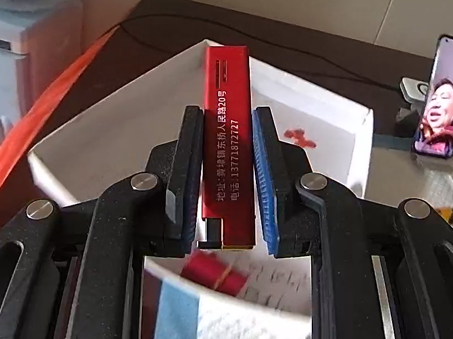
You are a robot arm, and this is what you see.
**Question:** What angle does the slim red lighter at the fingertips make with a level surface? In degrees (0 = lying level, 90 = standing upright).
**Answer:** 24°

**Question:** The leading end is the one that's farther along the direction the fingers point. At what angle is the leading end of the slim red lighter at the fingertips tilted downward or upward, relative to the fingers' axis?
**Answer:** upward by 34°

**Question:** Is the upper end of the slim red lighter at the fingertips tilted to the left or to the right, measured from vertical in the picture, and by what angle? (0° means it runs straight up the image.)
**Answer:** to the left by 1°

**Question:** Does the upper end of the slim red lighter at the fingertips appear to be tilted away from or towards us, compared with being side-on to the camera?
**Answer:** away from us

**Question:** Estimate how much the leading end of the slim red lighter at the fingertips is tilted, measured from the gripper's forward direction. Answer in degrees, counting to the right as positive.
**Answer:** 0

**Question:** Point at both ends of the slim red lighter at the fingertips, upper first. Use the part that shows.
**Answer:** [226, 44] and [230, 249]

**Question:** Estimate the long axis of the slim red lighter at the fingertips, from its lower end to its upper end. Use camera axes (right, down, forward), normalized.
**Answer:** [-0.01, -0.95, 0.32]

